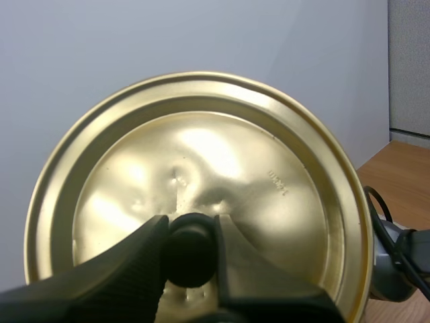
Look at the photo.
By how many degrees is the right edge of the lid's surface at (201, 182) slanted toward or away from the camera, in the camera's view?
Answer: Toward the camera by 7°
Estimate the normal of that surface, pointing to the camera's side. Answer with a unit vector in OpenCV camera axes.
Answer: (-0.07, -0.09, -0.99)
